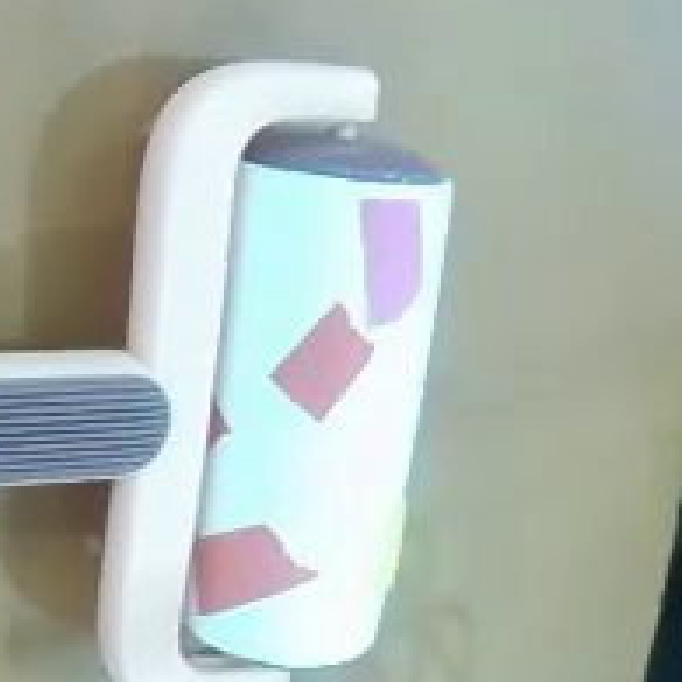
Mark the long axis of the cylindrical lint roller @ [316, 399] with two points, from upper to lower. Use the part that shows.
[348, 133] and [272, 664]
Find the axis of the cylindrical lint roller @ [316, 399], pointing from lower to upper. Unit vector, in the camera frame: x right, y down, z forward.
(0.14, -0.97, -0.21)
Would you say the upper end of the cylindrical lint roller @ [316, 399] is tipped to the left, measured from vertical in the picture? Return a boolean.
False
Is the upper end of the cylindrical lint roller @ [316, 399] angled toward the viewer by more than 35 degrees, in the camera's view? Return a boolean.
False
